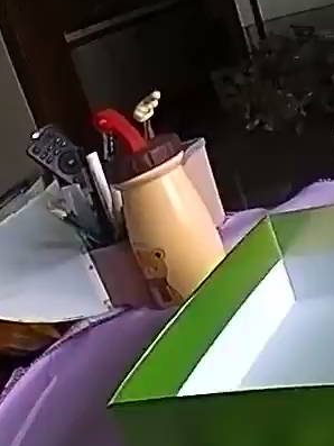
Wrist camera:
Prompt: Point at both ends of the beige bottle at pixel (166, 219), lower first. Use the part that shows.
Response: (194, 297) and (141, 141)

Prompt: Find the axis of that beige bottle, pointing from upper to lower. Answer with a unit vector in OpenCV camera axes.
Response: [0.35, 0.92, 0.20]

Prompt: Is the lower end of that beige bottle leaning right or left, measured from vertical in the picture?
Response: right

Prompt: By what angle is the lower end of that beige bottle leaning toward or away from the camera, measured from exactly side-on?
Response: 11° away from the camera

